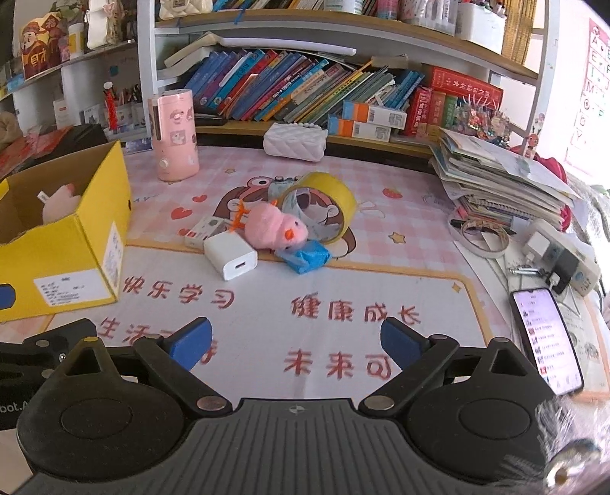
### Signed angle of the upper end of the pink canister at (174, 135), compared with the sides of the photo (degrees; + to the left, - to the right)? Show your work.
Ends: upper (170, 90); lower (179, 180)
Result: 6

